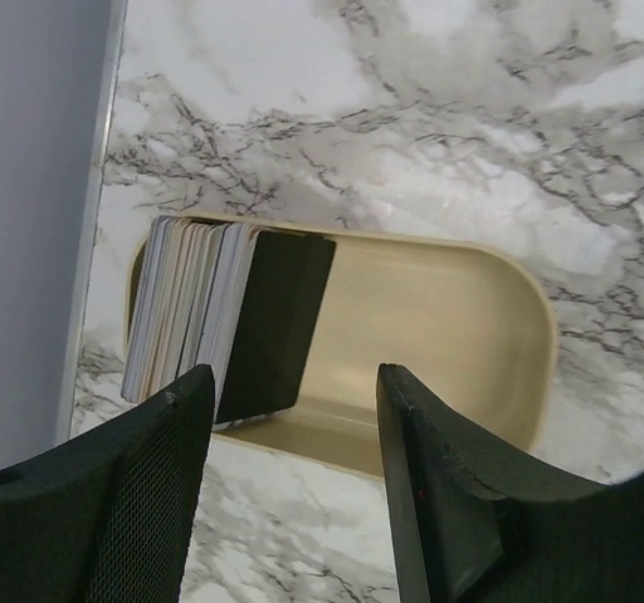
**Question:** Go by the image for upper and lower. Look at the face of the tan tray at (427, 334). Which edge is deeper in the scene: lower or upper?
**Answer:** lower

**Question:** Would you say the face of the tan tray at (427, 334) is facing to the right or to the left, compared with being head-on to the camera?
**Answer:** left

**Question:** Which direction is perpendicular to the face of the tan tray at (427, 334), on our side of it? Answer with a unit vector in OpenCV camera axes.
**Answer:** [-0.33, 0.10, -0.94]

